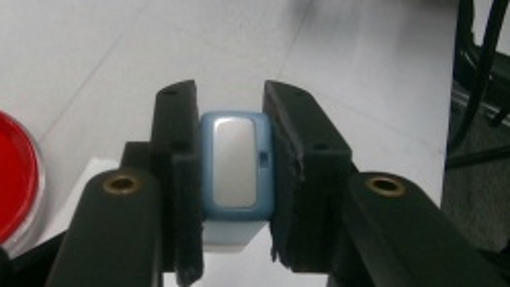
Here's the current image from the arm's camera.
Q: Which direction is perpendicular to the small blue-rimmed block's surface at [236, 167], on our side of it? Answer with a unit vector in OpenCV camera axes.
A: [0.19, -0.25, -0.95]
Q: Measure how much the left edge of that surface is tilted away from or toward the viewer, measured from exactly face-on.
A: toward by 9 degrees
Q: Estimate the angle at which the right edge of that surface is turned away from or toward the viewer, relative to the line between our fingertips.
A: away by 4 degrees
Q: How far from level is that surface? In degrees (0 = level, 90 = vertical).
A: 20 degrees
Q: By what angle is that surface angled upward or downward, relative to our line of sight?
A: up by 11 degrees
